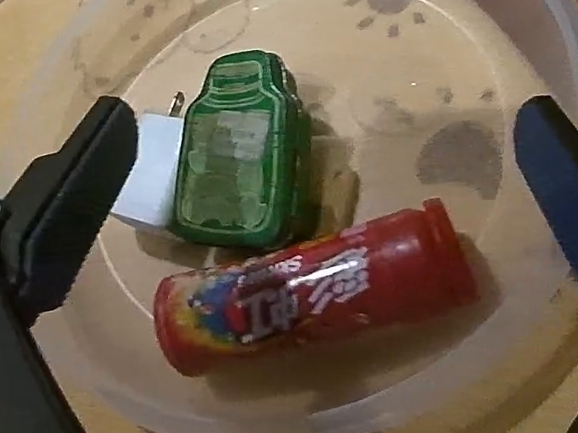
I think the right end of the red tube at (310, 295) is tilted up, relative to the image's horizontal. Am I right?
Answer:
yes
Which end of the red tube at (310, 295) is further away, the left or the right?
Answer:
left
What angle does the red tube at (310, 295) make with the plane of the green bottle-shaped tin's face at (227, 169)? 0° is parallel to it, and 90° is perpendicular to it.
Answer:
11°
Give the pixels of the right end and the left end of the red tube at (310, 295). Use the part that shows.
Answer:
(461, 245) and (154, 325)
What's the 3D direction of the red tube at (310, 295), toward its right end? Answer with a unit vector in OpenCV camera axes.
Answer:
[0.93, -0.29, -0.22]
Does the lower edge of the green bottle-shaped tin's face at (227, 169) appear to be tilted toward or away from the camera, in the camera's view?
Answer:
toward
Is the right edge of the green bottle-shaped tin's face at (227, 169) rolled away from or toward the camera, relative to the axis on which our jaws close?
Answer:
toward
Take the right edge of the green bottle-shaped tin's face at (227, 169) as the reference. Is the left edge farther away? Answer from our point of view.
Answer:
yes
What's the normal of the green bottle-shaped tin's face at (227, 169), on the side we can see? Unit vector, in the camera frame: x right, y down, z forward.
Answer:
[-0.45, -0.14, -0.88]
